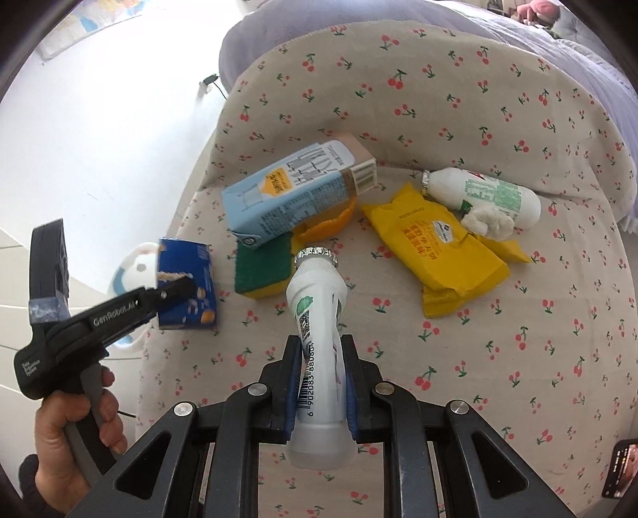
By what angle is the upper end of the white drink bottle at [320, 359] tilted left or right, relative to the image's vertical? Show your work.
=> Ends: upper [314, 247]; lower [327, 469]
Result: 3° left
